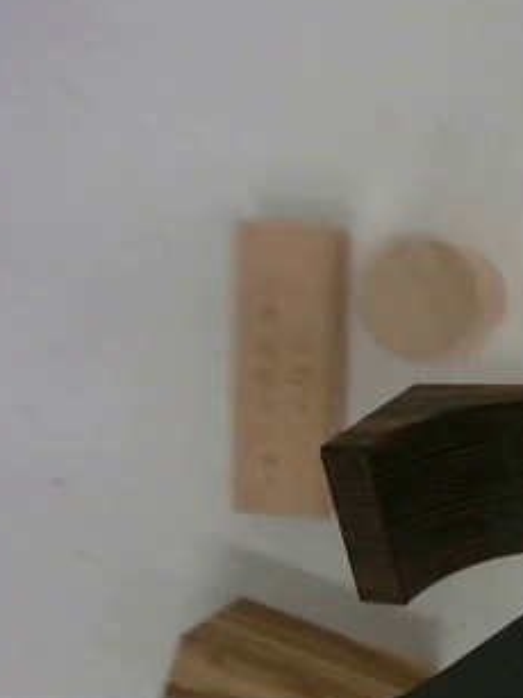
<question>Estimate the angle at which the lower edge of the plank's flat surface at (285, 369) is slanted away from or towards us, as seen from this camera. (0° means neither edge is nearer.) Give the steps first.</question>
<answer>Normal (right, down, forward): [-0.44, 0.04, -0.90]
Result: away by 4 degrees</answer>
